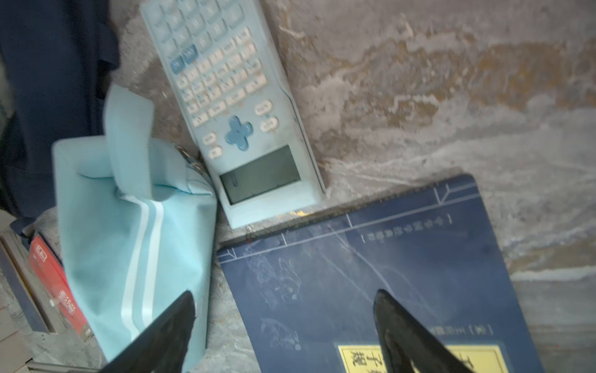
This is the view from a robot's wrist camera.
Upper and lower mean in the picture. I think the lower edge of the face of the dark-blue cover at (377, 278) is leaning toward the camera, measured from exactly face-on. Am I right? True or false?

False

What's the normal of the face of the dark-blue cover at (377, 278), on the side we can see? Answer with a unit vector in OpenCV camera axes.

(-0.31, 0.21, -0.93)

